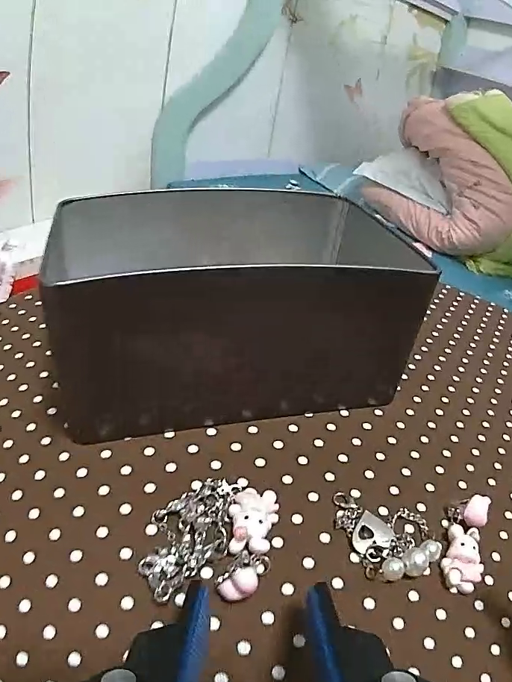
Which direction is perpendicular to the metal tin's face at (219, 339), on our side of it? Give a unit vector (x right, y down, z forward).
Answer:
[0.28, 0.56, -0.78]
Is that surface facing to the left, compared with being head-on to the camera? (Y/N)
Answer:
N
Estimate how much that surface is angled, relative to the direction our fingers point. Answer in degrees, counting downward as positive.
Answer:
38
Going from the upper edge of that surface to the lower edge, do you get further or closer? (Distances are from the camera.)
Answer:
Further
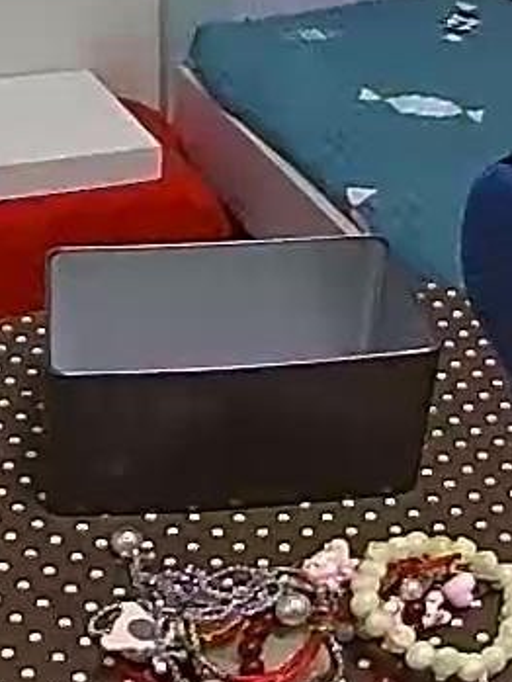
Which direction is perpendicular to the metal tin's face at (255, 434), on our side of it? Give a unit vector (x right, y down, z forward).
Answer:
[0.16, 0.54, -0.83]
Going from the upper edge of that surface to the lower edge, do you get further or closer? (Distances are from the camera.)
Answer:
Further
